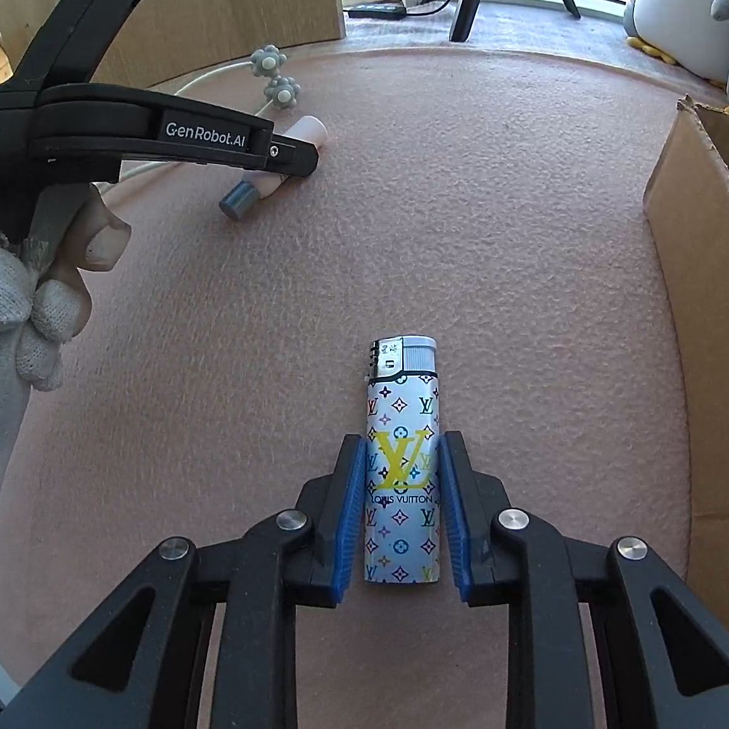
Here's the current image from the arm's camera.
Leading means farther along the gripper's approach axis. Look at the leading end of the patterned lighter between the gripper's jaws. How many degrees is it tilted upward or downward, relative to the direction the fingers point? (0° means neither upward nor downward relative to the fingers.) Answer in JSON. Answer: {"direction": "up", "degrees": 50}
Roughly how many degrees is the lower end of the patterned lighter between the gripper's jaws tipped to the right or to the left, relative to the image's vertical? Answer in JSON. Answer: {"direction": "none", "degrees": 0}
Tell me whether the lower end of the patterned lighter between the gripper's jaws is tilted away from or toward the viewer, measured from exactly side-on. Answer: Toward
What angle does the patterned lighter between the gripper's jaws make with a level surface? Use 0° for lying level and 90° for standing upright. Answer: 1°
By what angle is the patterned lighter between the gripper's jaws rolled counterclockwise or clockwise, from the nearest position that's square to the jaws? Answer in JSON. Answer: {"direction": "none", "degrees": 0}
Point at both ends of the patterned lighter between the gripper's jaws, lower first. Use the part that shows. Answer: (402, 583) and (402, 335)
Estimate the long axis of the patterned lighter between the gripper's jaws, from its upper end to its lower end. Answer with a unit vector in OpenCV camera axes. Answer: [-0.04, 0.92, -0.38]
